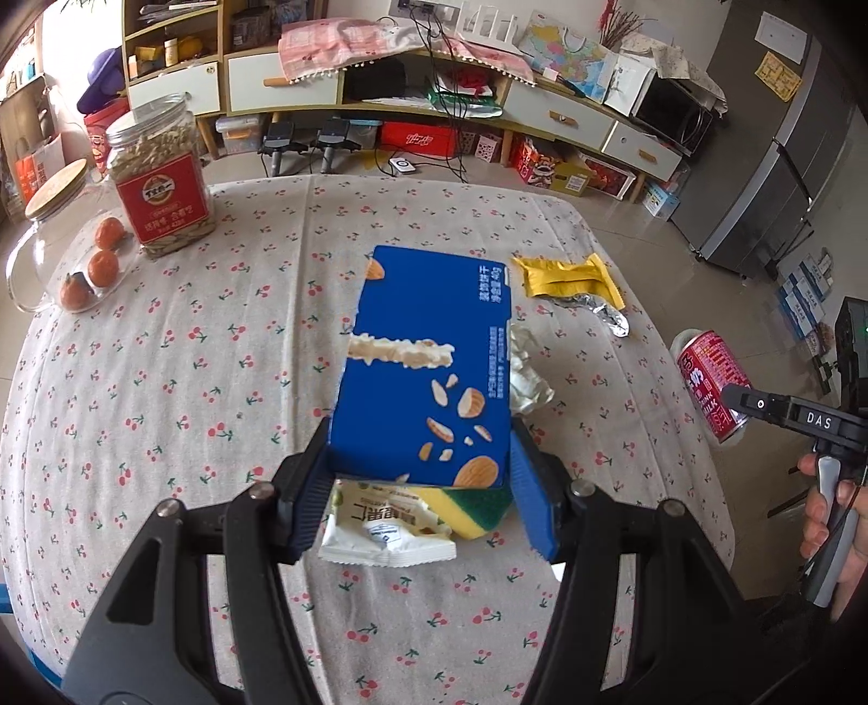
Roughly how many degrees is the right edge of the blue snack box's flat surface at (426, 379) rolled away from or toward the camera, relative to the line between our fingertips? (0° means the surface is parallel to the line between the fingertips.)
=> 4 degrees away from the camera.
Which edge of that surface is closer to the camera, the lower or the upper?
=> The lower edge.
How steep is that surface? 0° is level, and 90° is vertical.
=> 11 degrees.
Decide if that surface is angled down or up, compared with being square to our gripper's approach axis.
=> Up.
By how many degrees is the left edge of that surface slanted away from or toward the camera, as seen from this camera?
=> 6 degrees toward the camera.
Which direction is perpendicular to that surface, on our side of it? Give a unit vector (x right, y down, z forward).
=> (0.12, -0.37, -0.92)
